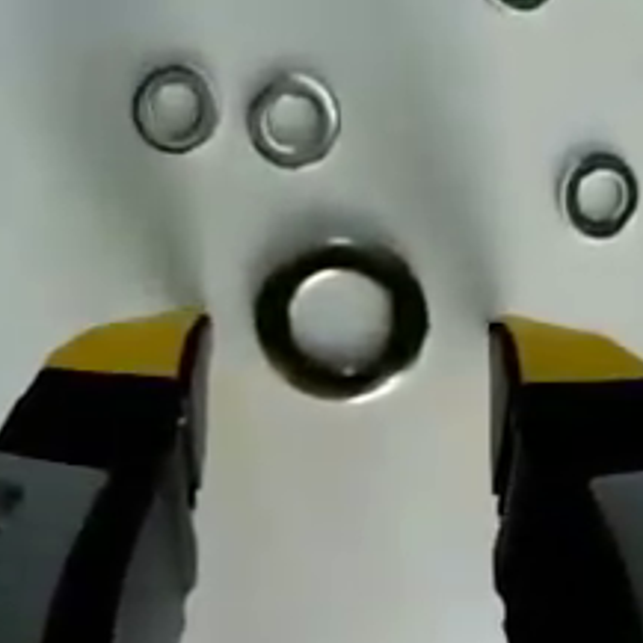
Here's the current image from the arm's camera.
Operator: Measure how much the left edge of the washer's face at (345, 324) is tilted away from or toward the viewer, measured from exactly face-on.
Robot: 0°.
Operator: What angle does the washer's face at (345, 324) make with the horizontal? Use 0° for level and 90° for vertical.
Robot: 1°.
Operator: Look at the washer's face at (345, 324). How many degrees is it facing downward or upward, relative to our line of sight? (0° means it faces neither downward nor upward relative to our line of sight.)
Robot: Down by 13°.
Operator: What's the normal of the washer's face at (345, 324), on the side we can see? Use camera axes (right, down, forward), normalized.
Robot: (-0.04, 0.22, -0.97)
